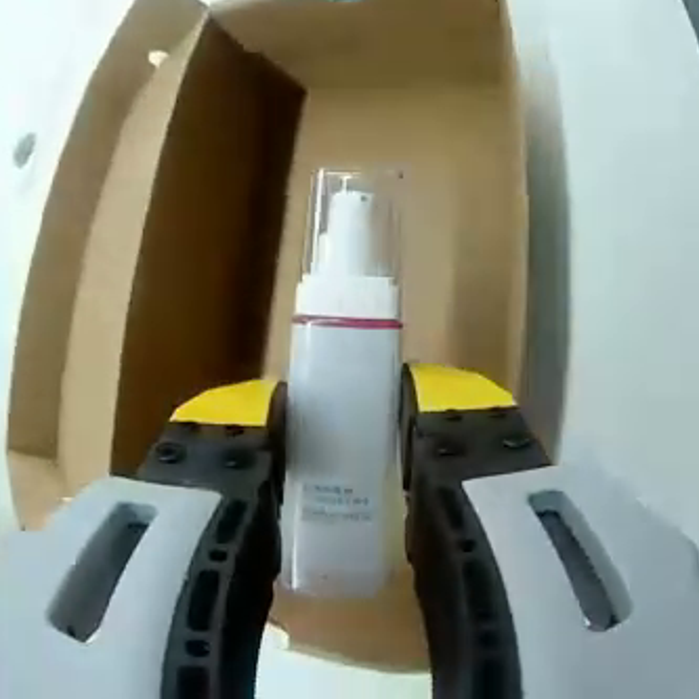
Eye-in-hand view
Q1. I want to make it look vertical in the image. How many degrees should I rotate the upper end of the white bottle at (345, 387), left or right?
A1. Turn it 2° left

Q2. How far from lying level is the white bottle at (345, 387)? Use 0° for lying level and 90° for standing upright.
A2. 1°

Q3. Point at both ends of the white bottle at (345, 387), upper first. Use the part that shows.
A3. (352, 171) and (335, 596)

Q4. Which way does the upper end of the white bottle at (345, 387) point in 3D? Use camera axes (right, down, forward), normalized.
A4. [0.03, -1.00, 0.01]

